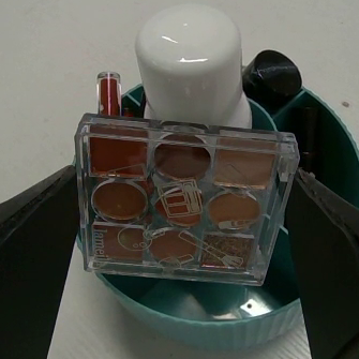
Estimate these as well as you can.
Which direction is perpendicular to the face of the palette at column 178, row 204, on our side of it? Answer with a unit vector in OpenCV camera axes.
(-0.05, 0.54, -0.84)
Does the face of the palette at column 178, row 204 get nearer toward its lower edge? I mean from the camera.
no
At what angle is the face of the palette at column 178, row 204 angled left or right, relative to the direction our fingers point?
0 degrees
